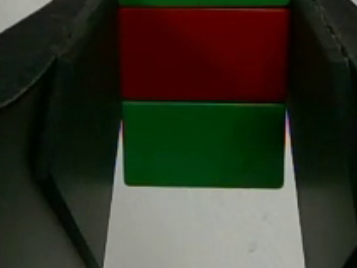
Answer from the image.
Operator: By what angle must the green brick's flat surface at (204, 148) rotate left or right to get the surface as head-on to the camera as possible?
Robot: turn it right by 3°
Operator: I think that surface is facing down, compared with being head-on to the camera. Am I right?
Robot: yes
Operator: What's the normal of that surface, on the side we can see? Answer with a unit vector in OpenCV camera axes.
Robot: (-0.08, 0.53, -0.85)
